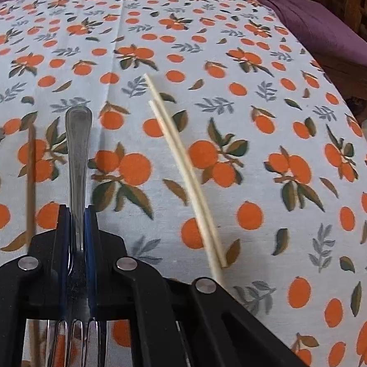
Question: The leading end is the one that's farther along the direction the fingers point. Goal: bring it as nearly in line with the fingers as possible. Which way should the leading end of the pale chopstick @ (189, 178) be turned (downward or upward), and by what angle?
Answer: Turn it 35° downward

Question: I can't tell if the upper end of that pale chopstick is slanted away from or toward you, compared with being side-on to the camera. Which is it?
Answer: Away from me

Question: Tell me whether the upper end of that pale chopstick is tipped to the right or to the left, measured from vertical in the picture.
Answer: To the left

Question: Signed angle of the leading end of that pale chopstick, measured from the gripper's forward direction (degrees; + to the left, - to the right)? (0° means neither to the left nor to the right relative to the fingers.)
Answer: 6

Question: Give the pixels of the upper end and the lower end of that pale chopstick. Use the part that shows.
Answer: (142, 76) and (224, 285)

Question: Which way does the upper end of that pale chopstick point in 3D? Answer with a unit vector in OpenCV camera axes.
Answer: x=-0.33, y=-0.83, z=0.45

